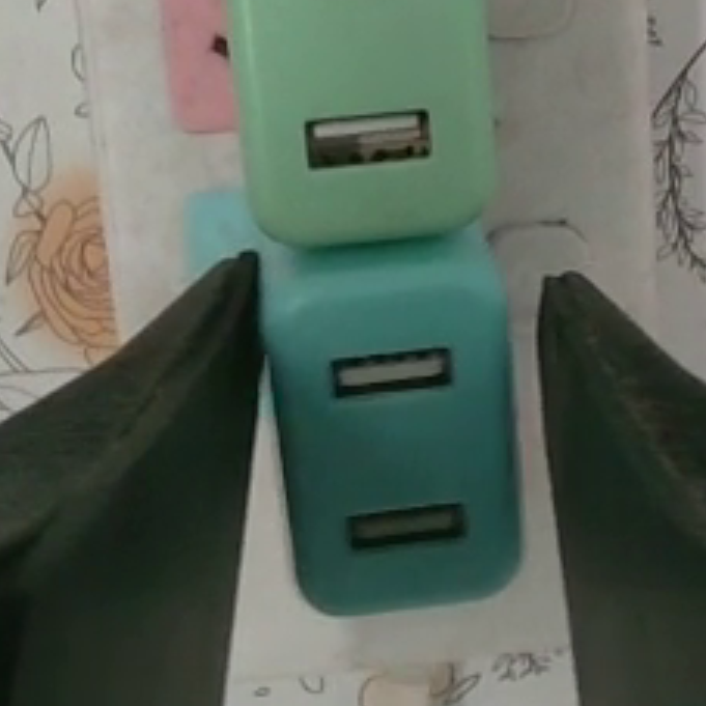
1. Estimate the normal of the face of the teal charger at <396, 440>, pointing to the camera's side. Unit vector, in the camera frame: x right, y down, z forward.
[0.02, 0.36, -0.93]
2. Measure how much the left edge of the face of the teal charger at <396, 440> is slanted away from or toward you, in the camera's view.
toward me by 3 degrees
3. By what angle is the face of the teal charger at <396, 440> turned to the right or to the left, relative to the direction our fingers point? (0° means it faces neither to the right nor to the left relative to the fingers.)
to the right by 5 degrees
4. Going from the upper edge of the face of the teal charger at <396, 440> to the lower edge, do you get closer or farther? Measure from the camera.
farther
